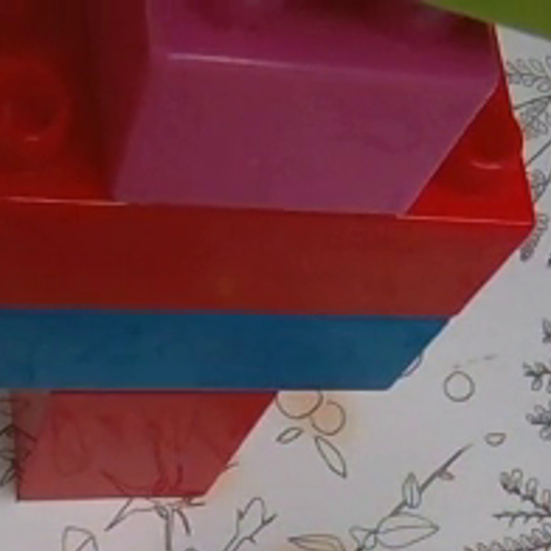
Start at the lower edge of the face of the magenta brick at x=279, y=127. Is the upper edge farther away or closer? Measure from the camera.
closer
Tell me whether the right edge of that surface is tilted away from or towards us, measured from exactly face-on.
away
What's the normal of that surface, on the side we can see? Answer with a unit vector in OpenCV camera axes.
(0.16, 0.81, -0.57)
